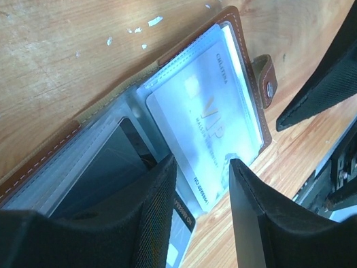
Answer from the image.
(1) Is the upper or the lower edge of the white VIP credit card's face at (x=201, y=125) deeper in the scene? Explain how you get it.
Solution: Normal (right, down, forward): x=0.65, y=0.24, z=-0.72
Result: the lower edge
